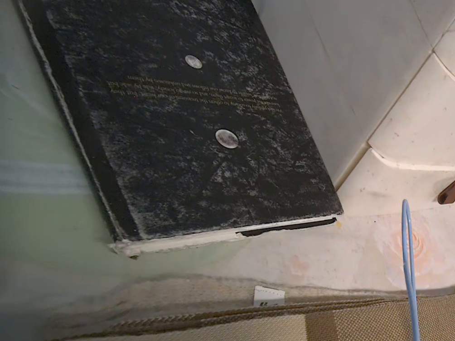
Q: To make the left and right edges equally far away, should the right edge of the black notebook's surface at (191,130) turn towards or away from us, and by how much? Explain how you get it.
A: Normal (right, down, forward): [0.20, -0.56, -0.80]
Result: turn it 12° towards us
